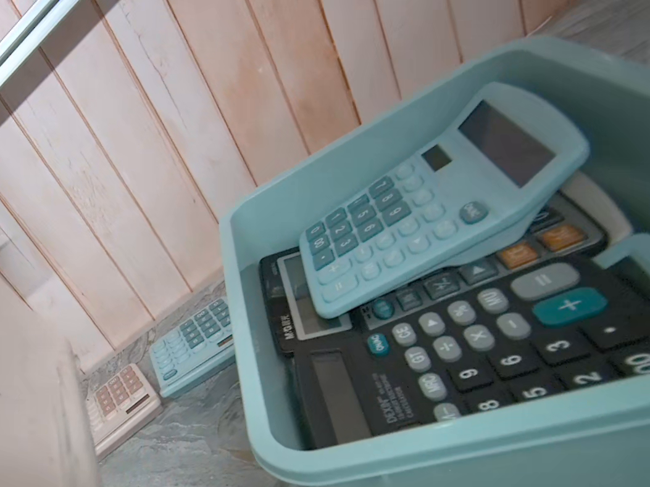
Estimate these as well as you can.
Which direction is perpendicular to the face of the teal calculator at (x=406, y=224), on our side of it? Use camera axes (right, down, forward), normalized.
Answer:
x=-0.48, y=-0.69, z=-0.55
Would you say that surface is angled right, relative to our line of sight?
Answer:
no
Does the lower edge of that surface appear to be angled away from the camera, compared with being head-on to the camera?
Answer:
no
